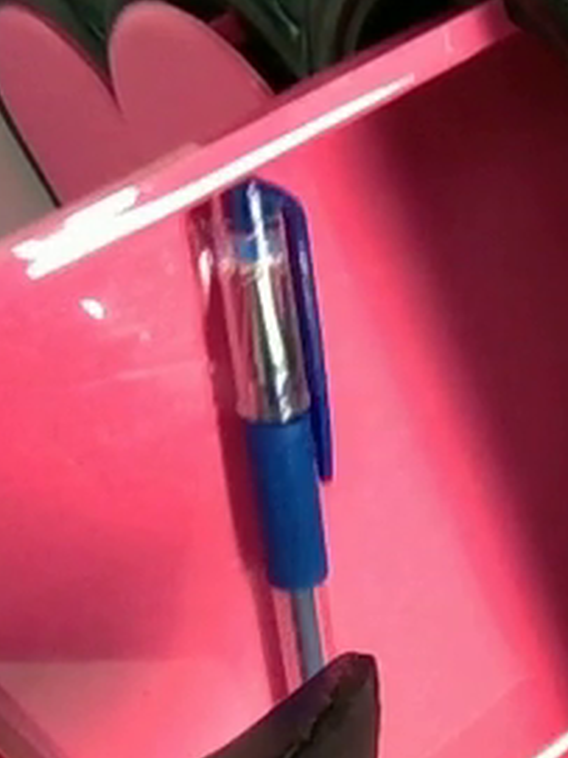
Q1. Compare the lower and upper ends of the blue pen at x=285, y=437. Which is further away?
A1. The lower end.

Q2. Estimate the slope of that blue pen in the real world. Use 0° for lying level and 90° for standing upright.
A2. 5 degrees.

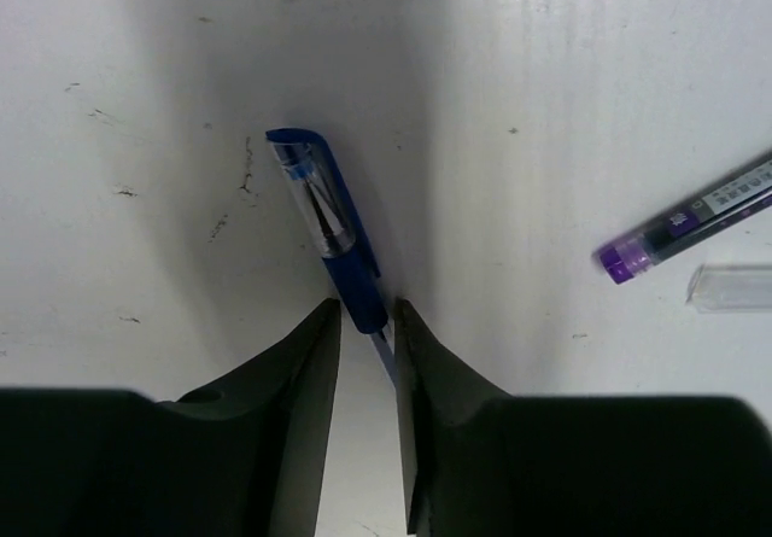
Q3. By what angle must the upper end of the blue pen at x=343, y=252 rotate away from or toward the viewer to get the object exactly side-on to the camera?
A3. Turn it away from the viewer by 37 degrees.

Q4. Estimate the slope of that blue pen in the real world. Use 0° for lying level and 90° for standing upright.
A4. 1 degree.

